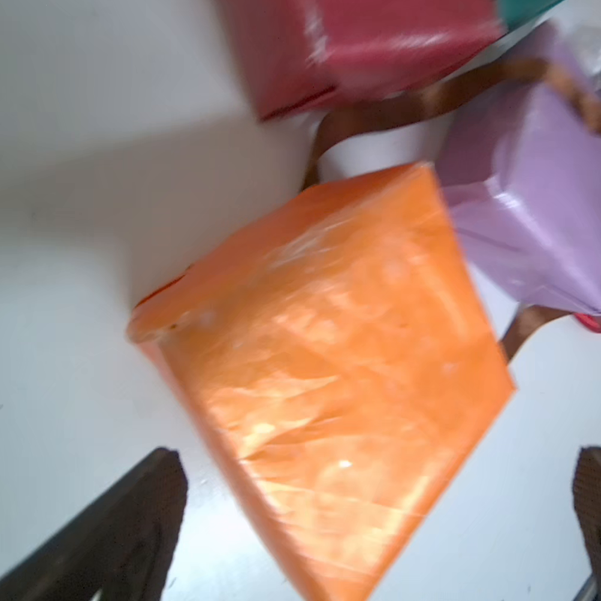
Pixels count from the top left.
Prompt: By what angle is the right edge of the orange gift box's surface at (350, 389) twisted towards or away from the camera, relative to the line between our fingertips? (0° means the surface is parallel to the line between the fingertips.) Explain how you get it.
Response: Normal (right, down, forward): (0.39, 0.04, -0.92)
Line between the fingertips: (0.98, 0.01, -0.19)
Result: away by 34°

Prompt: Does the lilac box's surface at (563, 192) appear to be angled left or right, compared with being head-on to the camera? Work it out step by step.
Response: Normal (right, down, forward): (0.39, 0.05, -0.92)
Result: right

